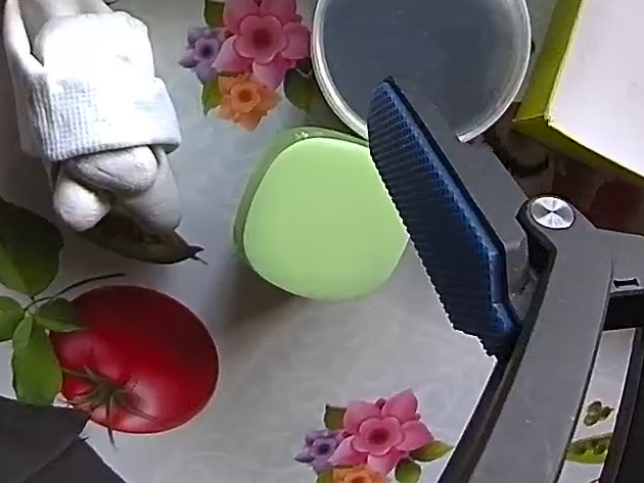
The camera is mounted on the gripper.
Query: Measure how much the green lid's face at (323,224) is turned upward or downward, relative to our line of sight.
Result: Down by 7 degrees
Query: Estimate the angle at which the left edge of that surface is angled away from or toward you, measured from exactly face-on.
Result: Toward by 4 degrees
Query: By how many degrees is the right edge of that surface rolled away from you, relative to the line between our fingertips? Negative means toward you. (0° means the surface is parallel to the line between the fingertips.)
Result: -12
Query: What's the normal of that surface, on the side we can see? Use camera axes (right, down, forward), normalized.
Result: x=0.07, y=0.15, z=-0.99
